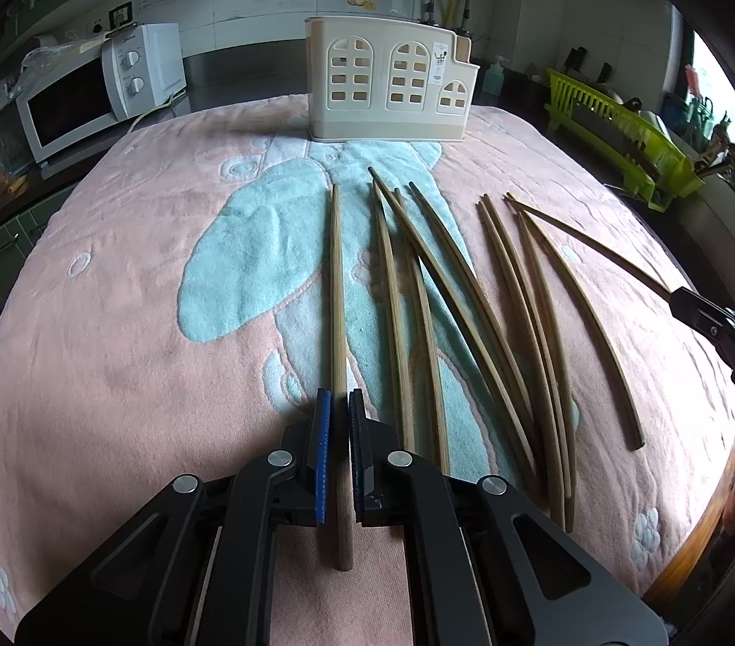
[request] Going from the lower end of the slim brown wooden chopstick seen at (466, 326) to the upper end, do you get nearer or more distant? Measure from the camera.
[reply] more distant
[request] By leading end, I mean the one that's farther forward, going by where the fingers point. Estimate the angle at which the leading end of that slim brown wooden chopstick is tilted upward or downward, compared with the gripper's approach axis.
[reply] up by 42 deg
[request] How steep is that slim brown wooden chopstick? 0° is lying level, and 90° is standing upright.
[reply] 2 deg
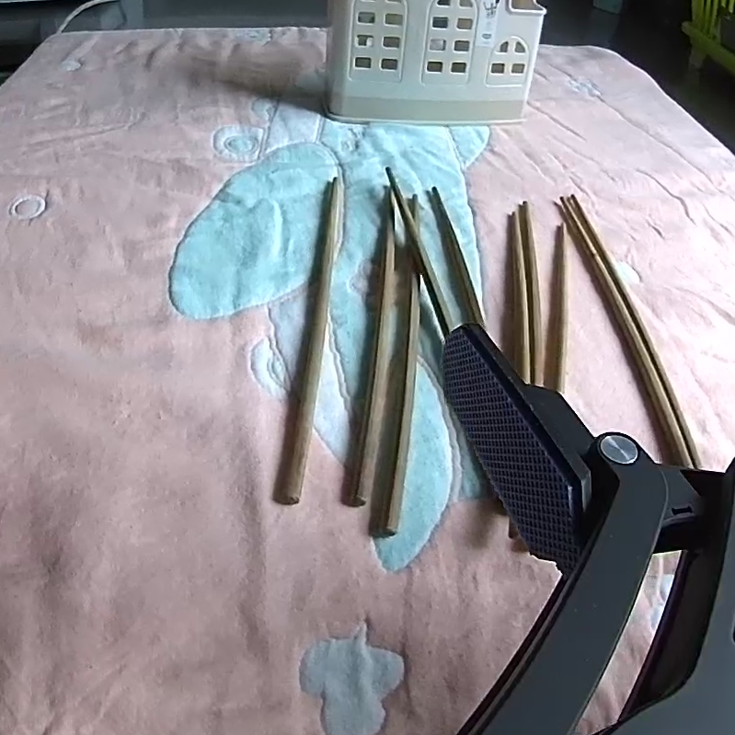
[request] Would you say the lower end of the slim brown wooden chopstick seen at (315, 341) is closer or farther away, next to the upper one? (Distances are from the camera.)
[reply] closer
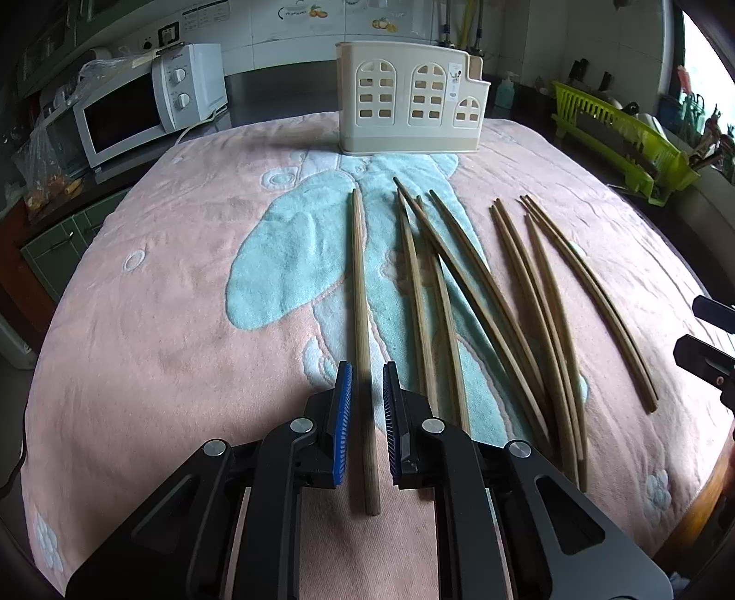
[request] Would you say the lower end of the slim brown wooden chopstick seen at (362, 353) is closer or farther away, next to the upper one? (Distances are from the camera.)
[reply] closer
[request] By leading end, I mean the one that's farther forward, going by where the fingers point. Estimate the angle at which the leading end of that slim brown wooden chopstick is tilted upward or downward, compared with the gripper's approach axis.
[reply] up by 36 deg
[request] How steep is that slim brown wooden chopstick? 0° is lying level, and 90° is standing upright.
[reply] 1 deg
